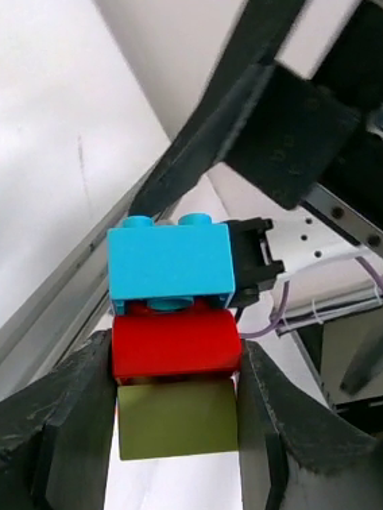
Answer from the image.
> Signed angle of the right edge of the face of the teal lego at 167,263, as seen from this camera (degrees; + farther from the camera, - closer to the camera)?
0
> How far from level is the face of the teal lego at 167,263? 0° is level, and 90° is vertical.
57°
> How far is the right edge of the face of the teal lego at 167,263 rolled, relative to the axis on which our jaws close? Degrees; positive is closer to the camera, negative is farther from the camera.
-3
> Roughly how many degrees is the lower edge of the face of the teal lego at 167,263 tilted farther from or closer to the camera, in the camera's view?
Closer by 22°
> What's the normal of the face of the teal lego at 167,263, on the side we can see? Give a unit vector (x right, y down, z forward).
(0.05, -0.40, -0.92)
